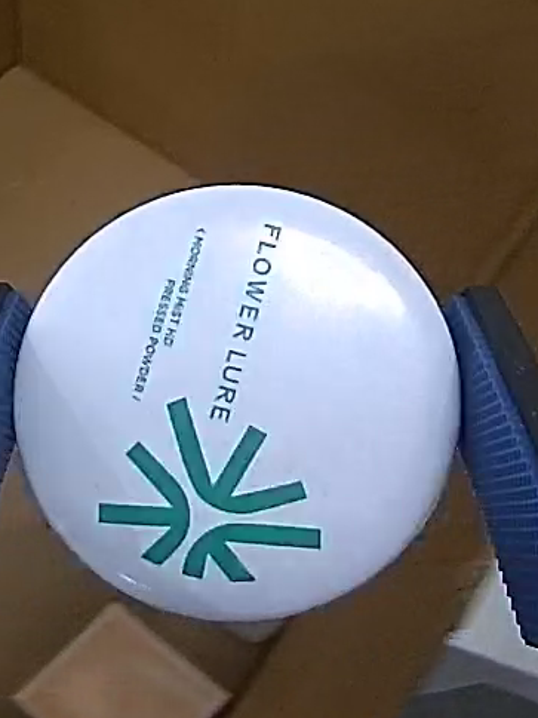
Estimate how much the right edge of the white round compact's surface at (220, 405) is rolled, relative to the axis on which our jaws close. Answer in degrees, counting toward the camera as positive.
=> 2
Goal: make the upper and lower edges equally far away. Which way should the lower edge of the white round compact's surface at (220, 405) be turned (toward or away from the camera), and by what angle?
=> turn it away from the camera by 3°
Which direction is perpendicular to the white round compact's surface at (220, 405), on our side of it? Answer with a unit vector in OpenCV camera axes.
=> (0.02, -0.10, -0.99)
